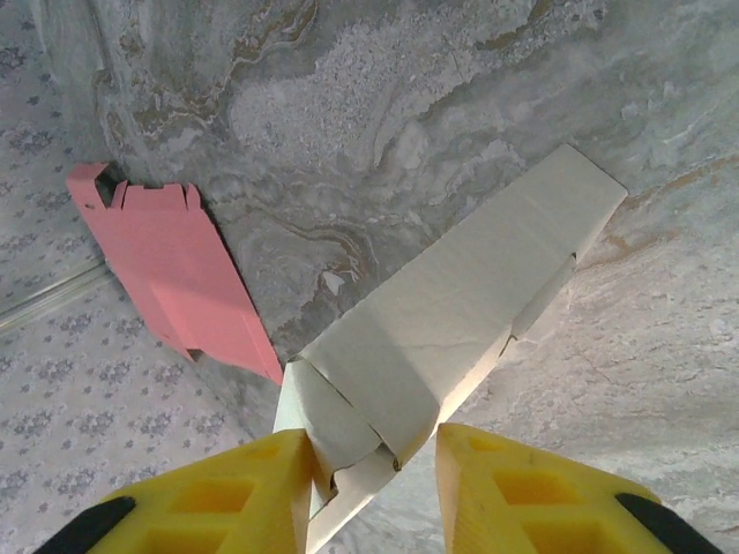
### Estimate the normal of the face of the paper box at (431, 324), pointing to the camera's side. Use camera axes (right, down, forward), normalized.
[0.17, -0.59, -0.79]

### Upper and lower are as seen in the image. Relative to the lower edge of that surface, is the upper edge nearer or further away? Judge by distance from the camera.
Further away.

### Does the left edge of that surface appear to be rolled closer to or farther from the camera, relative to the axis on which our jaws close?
Closer to the camera.

